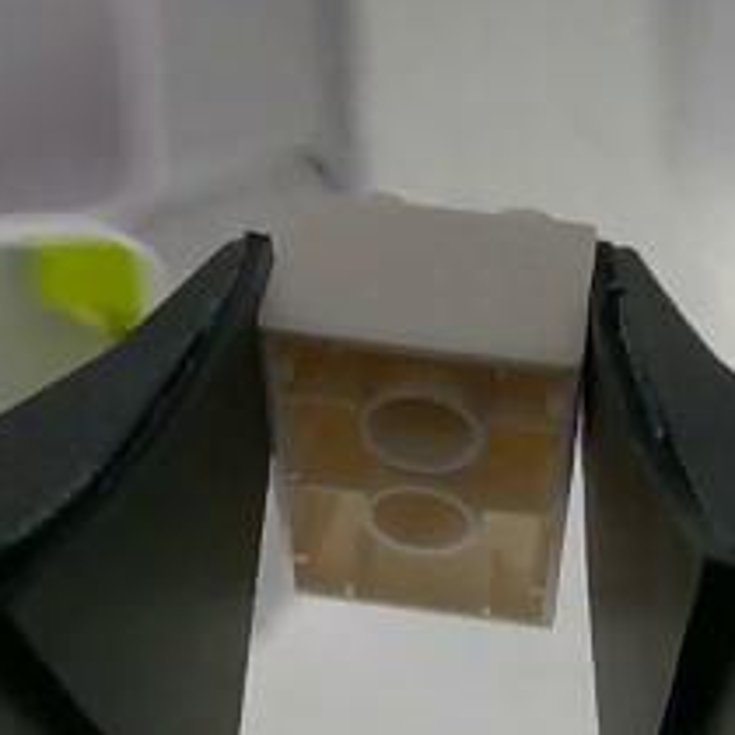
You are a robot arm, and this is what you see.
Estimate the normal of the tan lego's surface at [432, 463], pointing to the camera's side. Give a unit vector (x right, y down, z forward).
(-0.20, 0.74, -0.65)
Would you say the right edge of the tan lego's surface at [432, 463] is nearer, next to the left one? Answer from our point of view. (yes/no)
yes
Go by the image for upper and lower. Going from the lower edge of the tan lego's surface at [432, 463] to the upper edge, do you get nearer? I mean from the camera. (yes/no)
yes
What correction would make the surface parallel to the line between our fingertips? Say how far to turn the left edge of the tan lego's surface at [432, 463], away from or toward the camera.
turn it toward the camera by 7°
